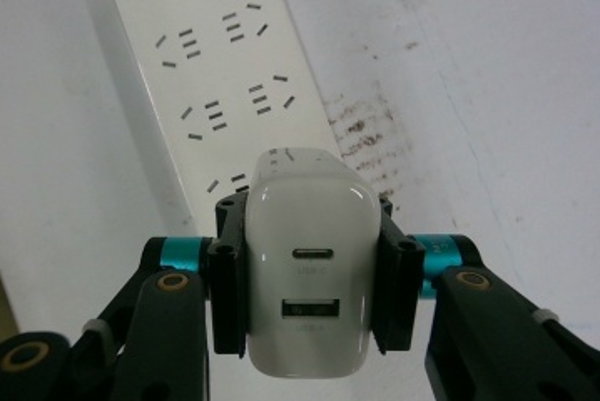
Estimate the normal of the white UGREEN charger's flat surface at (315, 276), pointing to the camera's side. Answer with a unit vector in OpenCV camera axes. x=0.10, y=0.20, z=-0.97
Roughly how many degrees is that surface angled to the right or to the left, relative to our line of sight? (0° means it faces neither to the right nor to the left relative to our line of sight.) 9° to the right
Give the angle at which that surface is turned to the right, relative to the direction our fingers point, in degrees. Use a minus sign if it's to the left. 0
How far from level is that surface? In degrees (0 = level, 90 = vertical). 14°
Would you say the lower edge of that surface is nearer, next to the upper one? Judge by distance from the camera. Nope
